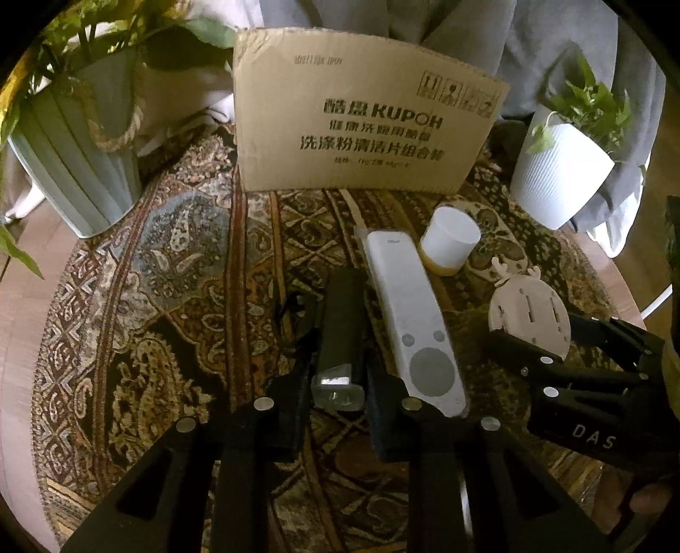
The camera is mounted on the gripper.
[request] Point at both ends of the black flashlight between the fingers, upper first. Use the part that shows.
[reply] (347, 267) and (336, 412)
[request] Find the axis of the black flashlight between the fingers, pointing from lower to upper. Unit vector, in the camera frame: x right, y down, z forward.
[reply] [0.07, -0.71, 0.70]
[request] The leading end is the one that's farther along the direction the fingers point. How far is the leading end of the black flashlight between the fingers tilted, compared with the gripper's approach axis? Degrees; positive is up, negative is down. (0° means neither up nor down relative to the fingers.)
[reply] 33
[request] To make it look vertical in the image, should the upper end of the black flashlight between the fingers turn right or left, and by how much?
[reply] Turn it 4° left
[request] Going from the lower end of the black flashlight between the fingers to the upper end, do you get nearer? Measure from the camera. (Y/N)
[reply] N
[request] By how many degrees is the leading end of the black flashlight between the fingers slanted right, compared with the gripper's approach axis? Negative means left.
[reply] 5
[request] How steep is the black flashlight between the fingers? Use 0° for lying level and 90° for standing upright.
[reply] 7°
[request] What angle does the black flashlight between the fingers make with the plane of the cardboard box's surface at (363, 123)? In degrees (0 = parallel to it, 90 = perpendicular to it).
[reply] 71°
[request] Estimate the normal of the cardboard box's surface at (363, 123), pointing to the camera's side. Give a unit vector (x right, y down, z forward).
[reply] [0.17, 0.84, -0.52]
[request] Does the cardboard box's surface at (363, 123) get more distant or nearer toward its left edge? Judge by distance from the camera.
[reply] Nearer
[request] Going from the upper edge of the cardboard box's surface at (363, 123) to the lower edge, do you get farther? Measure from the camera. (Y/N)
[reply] Y
